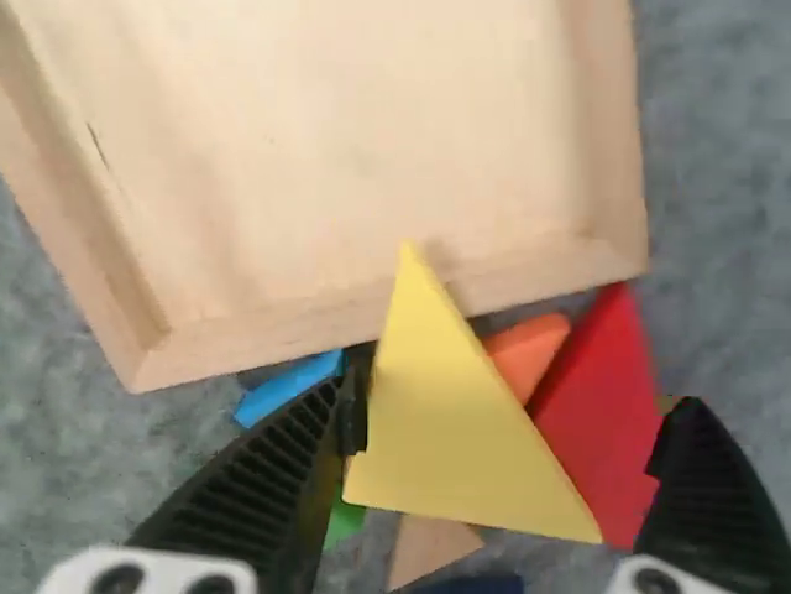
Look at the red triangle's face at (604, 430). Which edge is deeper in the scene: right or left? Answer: The right edge.
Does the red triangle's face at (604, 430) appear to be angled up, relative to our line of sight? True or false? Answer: False.
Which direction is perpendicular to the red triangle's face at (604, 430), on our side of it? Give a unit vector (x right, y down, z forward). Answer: [0.10, 0.37, -0.92]
